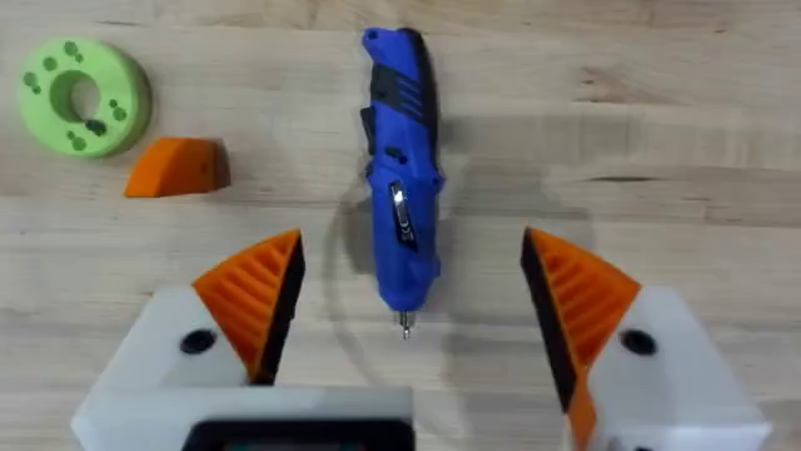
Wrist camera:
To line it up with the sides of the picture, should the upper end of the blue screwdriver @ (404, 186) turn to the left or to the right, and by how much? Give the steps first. Ends: upper (402, 27); lower (406, 338)
Result: Turn it 1 deg to the right.
